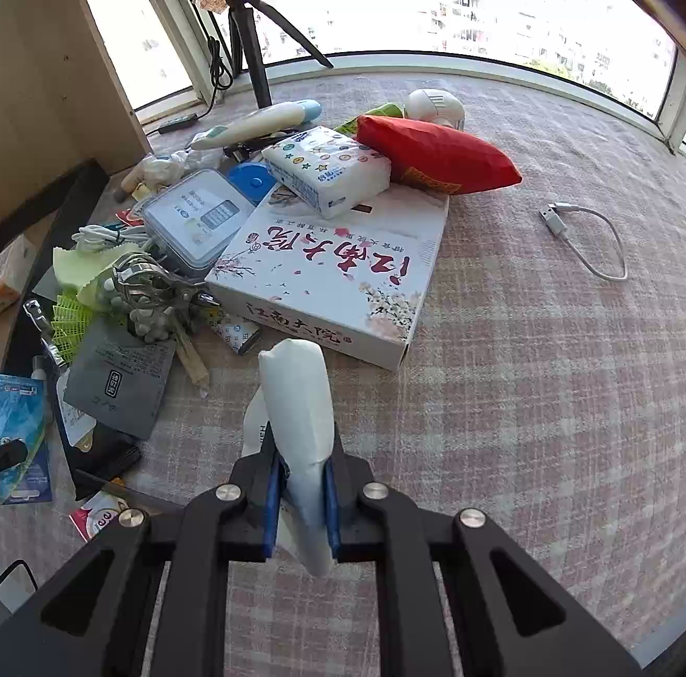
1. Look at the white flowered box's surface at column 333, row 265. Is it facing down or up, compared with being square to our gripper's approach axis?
Up.
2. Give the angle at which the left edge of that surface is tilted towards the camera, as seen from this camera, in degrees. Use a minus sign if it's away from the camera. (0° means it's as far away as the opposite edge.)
-6
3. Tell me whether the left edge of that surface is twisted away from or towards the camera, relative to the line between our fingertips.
Away from the camera.
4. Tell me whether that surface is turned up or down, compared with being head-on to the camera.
Up.
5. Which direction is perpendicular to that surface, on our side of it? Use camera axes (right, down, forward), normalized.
[-0.05, -0.42, -0.91]
